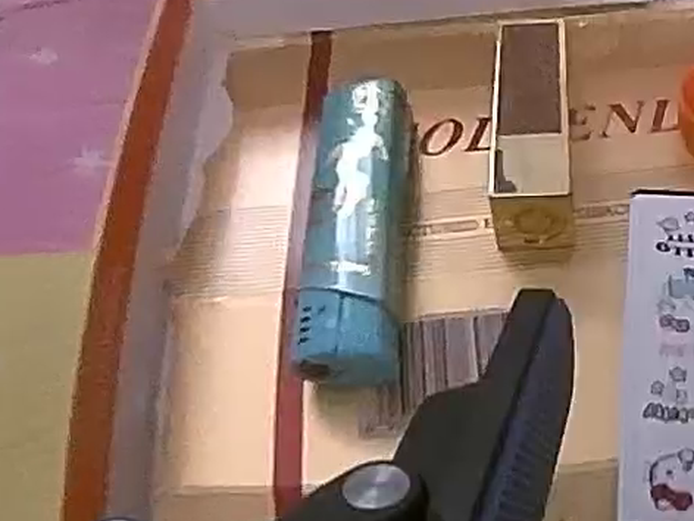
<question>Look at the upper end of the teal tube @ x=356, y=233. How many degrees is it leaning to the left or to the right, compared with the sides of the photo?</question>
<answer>to the right by 6 degrees</answer>
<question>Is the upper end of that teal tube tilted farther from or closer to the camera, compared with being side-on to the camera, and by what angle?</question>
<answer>farther from the camera by 40 degrees</answer>
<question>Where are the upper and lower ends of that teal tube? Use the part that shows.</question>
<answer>x=377, y=77 and x=342, y=389</answer>
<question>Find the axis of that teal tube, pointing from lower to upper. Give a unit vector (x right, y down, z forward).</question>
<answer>x=0.10, y=-0.79, z=0.60</answer>
